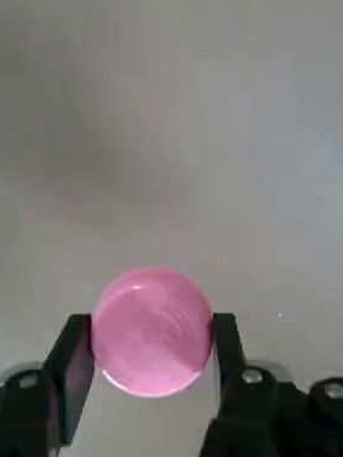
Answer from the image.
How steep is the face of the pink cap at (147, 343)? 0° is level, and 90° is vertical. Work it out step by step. Normal (right, down, forward): x=-0.05, y=0.12, z=-0.99
Up: x=-0.01, y=0.31, z=-0.95
Result: 11 degrees
